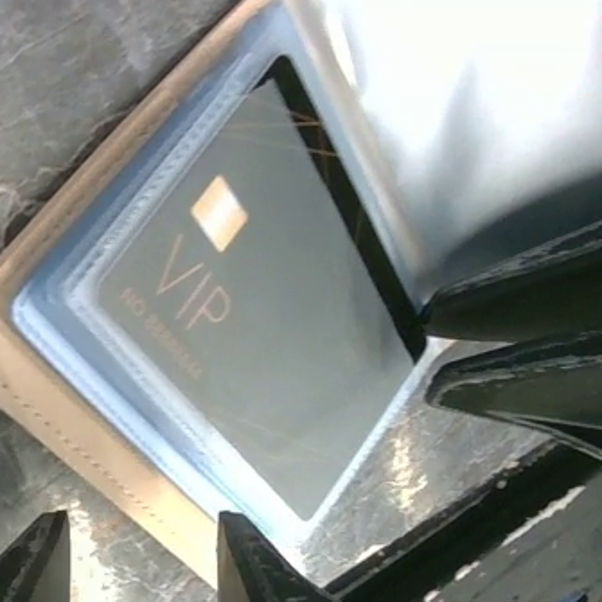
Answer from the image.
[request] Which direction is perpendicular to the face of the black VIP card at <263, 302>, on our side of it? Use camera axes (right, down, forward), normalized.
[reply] x=0.66, y=0.30, z=-0.69
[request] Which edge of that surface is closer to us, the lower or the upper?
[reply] the upper edge
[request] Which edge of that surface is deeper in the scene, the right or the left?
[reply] the right edge
